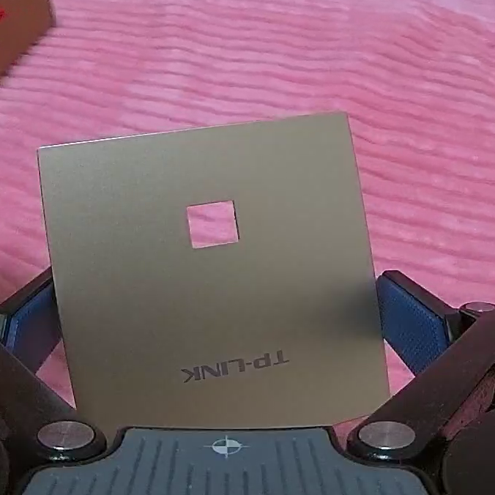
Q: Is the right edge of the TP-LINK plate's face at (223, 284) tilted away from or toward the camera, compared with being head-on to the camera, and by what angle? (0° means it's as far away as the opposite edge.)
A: Away from the camera by 11 deg.
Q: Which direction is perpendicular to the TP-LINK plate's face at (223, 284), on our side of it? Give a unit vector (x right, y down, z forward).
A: [0.24, -0.02, -0.97]
